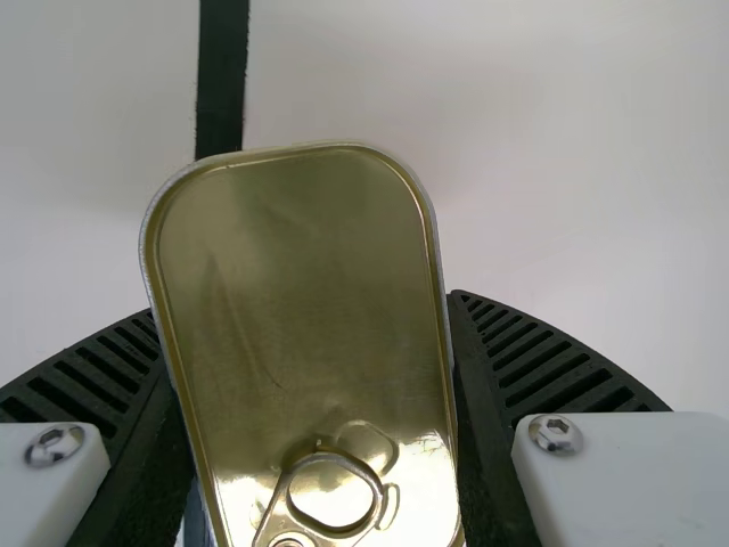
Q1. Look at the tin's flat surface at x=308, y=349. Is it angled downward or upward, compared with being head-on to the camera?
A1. Down.

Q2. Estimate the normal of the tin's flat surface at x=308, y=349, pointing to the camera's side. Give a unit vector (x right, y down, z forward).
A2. x=0.13, y=0.09, z=-0.99

